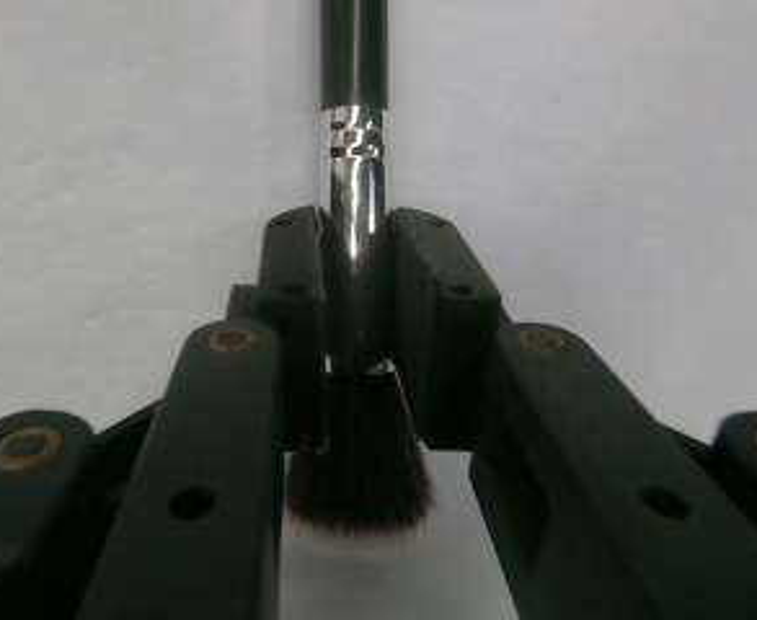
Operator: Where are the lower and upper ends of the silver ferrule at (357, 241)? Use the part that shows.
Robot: (366, 370) and (347, 106)
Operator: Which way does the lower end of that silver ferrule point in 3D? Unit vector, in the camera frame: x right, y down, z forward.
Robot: (0.07, 1.00, 0.05)
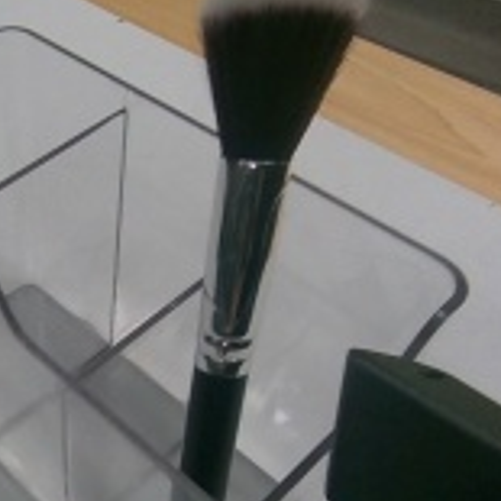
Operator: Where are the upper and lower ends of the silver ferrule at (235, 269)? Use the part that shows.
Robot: (255, 160) and (216, 374)
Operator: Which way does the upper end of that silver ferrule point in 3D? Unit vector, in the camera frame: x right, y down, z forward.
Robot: (0.15, -0.94, -0.31)
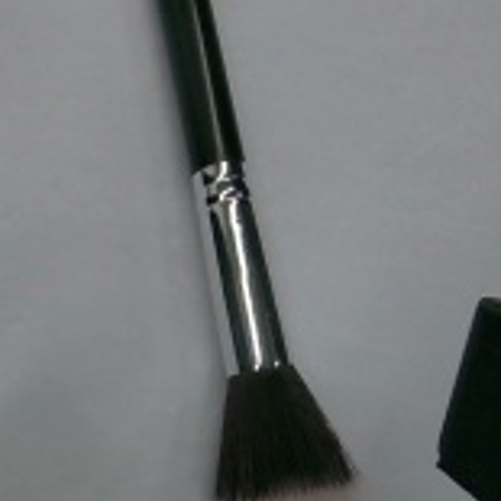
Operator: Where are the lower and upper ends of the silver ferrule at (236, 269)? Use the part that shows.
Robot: (258, 371) and (213, 164)
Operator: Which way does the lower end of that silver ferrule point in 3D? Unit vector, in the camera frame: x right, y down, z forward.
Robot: (0.22, 0.91, -0.34)
